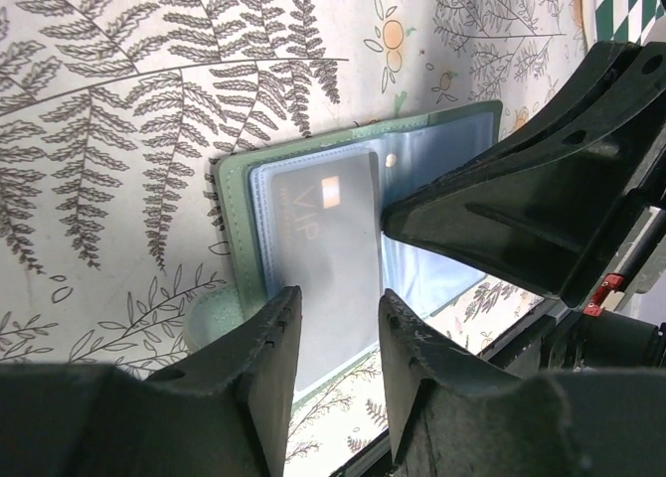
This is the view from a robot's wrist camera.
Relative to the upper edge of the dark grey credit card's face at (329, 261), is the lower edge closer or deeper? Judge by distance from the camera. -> Deeper.
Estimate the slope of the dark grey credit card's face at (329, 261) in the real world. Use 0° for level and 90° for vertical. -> 1 degree.
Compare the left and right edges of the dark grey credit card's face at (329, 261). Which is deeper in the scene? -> The right edge.
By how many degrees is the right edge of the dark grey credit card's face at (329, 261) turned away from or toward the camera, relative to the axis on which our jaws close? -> Away from the camera by 43 degrees.
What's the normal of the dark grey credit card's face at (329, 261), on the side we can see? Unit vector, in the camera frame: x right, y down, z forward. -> x=0.66, y=0.20, z=-0.72
